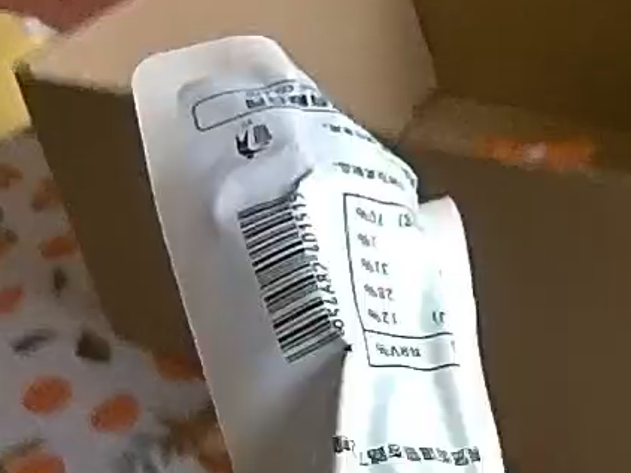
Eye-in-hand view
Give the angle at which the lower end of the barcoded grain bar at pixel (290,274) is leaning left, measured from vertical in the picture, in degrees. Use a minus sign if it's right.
-18
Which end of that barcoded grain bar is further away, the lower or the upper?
The upper end.
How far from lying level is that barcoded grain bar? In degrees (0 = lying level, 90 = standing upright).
25°.
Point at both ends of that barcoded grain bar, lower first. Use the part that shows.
(317,354) and (264,195)
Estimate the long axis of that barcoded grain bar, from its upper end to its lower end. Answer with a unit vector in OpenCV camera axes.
(0.29, 0.81, -0.51)
